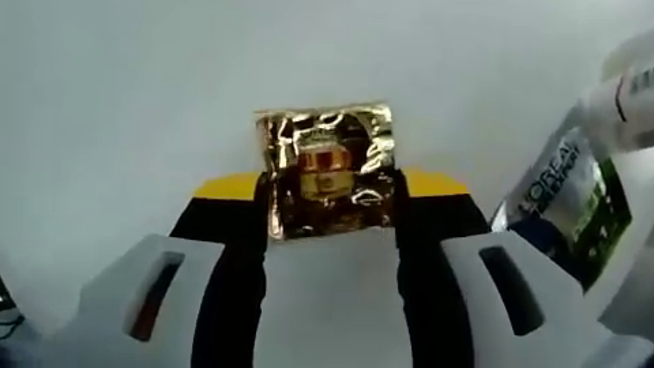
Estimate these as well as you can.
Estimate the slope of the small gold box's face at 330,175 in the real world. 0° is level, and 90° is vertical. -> 1°
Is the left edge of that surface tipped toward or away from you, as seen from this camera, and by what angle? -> 2° toward
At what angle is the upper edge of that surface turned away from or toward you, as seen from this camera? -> 5° toward
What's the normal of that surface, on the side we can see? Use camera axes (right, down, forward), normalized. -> [0.03, 0.11, -0.99]
